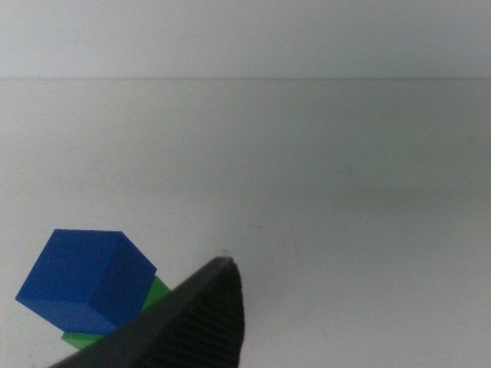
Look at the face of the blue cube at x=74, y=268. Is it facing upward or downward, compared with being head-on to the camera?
Up
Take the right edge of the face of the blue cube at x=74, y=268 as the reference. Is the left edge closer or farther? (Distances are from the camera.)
Farther
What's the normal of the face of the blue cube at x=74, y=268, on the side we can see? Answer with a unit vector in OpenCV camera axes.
[-0.30, -0.57, -0.76]
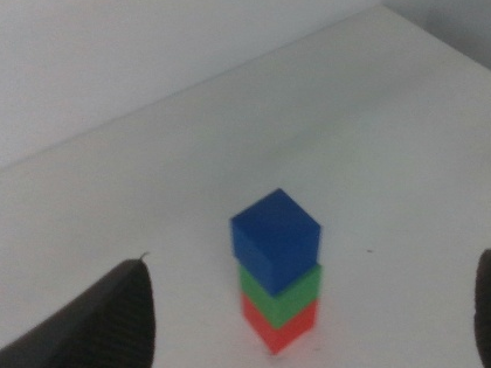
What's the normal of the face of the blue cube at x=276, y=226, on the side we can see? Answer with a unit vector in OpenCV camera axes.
[-0.08, -0.61, -0.79]
